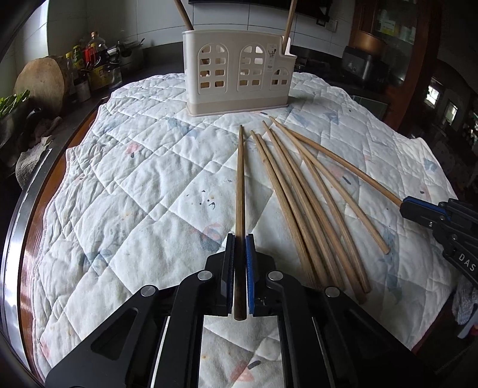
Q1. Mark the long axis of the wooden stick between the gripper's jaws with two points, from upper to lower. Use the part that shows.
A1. (240,125) and (240,320)

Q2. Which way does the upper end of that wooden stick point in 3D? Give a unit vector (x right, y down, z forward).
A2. (0.01, -0.67, 0.74)

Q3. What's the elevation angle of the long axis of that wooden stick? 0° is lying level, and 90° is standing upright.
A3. 8 degrees.

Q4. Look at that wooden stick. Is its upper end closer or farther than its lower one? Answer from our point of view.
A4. Farther.

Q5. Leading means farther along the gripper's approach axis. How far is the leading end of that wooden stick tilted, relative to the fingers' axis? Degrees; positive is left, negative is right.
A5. 0

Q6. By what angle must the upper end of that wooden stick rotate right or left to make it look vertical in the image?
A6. 0 degrees.

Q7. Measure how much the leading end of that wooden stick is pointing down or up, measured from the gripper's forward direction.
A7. Up by 27 degrees.

